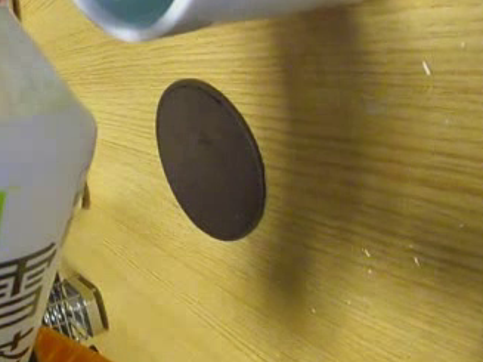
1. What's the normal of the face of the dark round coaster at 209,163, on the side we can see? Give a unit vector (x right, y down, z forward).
x=-0.66, y=0.42, z=-0.63
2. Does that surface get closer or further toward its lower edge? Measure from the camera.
Further
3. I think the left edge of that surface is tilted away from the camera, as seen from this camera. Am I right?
Yes
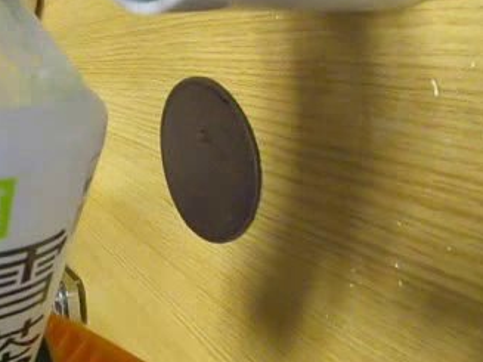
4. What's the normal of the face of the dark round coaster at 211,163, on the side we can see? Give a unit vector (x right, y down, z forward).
x=-0.71, y=0.30, z=-0.64
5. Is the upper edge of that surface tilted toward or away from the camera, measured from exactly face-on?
Toward
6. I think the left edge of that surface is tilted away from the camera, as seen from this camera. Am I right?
Yes
